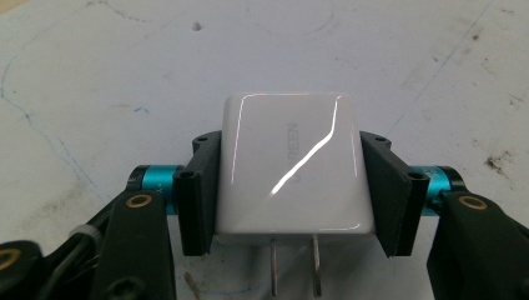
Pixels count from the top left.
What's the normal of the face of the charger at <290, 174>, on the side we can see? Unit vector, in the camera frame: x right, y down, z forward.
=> (-0.01, -0.41, -0.91)
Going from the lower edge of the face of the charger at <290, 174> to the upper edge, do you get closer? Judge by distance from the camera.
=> no
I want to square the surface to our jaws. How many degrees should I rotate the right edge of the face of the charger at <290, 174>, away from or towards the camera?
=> turn it away from the camera by 1°
